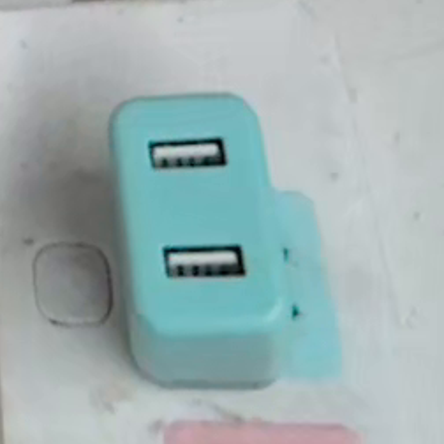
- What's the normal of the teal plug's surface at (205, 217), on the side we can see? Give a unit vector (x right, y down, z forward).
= (0.06, -0.28, -0.96)
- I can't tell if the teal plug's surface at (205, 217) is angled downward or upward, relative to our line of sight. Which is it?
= upward
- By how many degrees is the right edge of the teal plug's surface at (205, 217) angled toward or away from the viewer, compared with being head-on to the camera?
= 3 degrees away from the viewer
